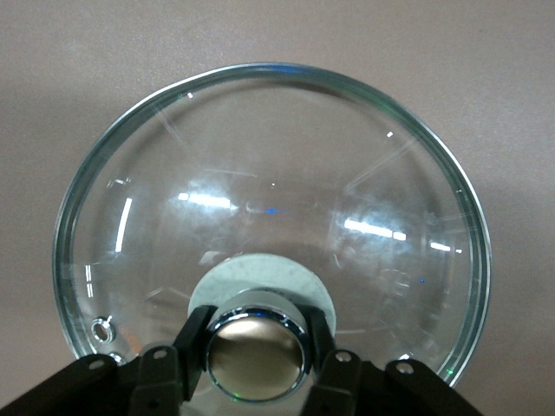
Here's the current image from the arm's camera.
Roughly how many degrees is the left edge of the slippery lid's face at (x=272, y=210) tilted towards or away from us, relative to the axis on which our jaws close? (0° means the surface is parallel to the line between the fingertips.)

2 degrees away from us

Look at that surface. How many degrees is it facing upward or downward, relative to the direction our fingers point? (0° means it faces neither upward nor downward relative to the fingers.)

9 degrees downward

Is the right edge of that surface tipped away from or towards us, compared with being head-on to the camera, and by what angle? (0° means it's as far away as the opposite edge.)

3 degrees towards us

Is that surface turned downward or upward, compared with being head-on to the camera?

downward

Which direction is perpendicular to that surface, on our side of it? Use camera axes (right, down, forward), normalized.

[-0.04, 0.23, -0.97]

